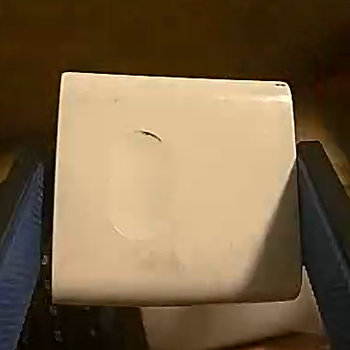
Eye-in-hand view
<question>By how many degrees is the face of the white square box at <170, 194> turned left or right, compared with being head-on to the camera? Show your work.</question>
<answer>Normal (right, down, forward): [0.15, -0.14, -0.98]
Result: right by 8 degrees</answer>
